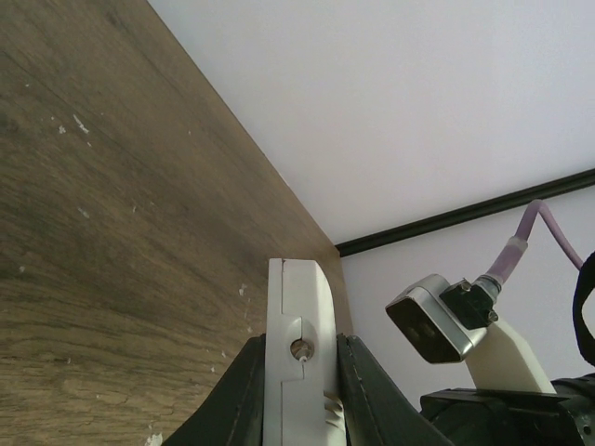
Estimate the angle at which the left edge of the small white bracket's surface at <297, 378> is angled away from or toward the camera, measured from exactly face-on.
away by 1°
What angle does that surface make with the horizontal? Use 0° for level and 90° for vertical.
67°
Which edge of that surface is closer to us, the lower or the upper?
lower
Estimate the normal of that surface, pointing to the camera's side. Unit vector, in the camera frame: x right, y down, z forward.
x=-0.02, y=-0.54, z=-0.84
